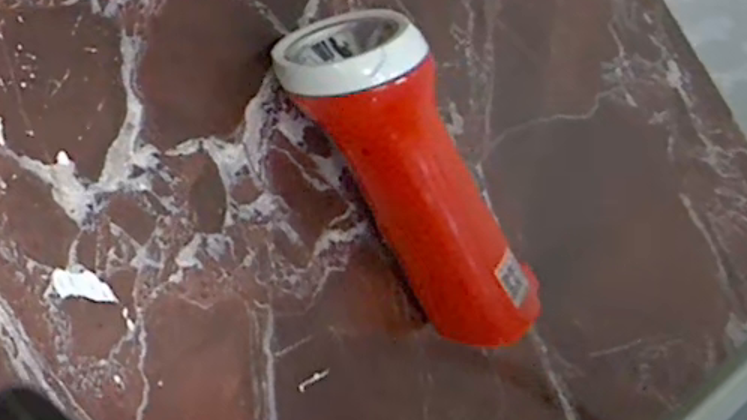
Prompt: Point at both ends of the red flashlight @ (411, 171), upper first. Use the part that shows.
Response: (329, 18) and (503, 346)

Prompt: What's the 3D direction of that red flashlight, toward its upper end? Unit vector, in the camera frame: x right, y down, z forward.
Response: [-0.30, -0.81, -0.51]

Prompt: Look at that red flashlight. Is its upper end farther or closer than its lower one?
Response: closer

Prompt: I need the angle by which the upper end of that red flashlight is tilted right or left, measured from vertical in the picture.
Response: left by 28 degrees

